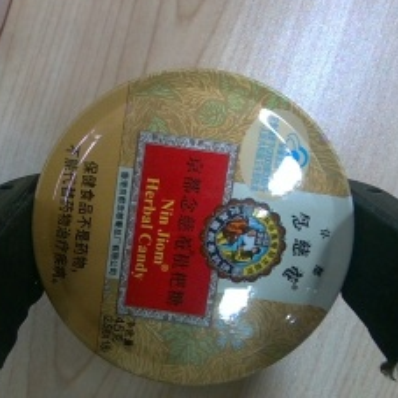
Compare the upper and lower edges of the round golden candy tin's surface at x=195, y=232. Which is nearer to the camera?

The upper edge.

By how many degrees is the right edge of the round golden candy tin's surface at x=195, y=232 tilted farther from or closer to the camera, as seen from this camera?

5° farther from the camera.

